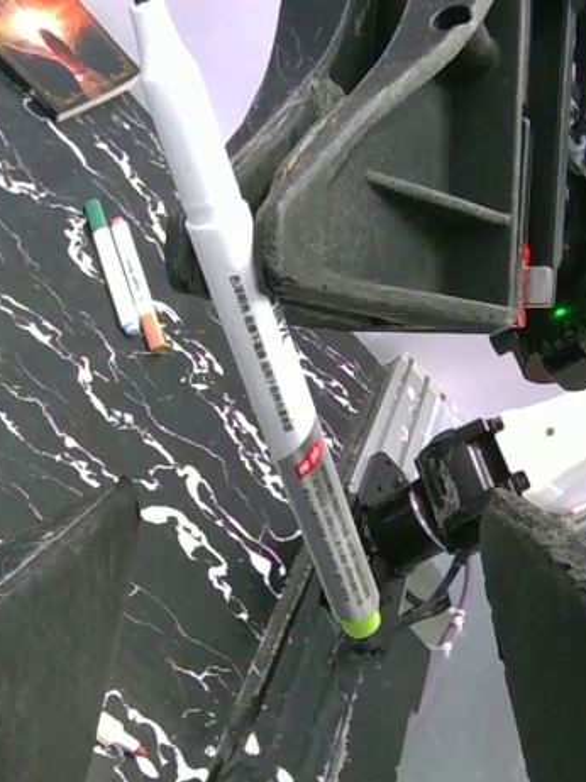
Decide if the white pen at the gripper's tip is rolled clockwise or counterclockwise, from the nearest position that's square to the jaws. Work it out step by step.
Ends: upper [137, 0]; lower [366, 636]
Axis, lower to upper (right, down, forward): (-0.28, -0.82, -0.50)
Fingers: (0.03, -0.75, 0.66)
Result: counterclockwise
